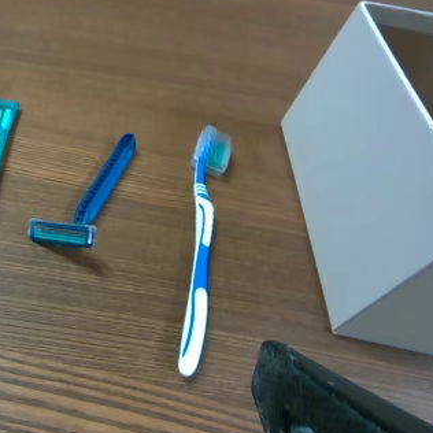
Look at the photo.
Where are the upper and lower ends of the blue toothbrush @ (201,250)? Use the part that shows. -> (210,126) and (190,378)
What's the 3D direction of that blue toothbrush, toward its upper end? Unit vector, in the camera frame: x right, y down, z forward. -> (0.04, -0.73, 0.68)
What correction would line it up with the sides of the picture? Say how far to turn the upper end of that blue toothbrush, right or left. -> turn it 4° left
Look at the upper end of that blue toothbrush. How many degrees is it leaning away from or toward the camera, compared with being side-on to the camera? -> 42° away
